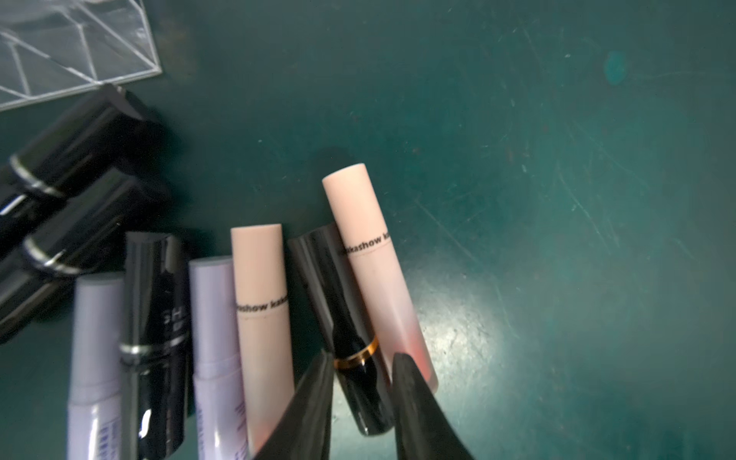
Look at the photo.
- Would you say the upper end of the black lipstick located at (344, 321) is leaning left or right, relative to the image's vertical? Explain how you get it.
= Ends: upper (312, 230); lower (383, 433)
Result: Left
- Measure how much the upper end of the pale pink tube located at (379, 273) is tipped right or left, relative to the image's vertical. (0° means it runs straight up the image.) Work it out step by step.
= Ends: upper (341, 169); lower (424, 396)
Result: 20° left
